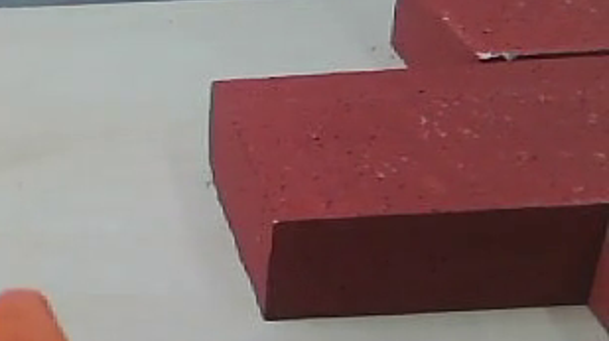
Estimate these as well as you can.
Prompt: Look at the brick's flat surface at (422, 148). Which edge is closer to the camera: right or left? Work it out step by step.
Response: Normal (right, down, forward): (0.08, -0.84, -0.54)
Result: the left edge

